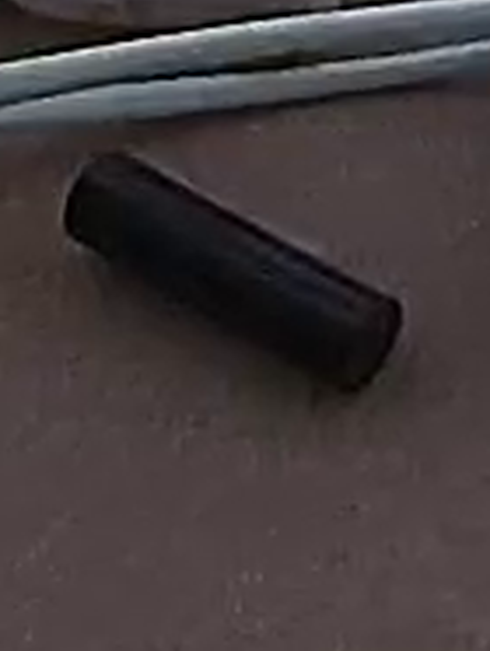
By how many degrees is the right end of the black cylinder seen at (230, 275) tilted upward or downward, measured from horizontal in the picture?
down by 29°

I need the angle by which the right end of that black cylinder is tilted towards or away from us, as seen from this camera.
towards by 21°

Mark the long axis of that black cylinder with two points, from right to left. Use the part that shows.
(393, 362) and (70, 182)

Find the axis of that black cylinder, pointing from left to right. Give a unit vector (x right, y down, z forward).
[0.82, 0.47, -0.34]

